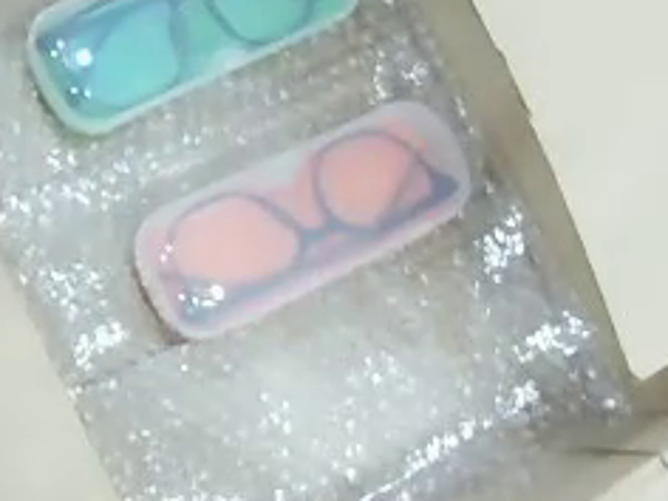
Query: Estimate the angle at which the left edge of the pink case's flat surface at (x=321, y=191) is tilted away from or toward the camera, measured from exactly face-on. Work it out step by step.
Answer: Normal (right, down, forward): x=0.32, y=-0.05, z=-0.95
Result: toward by 18°
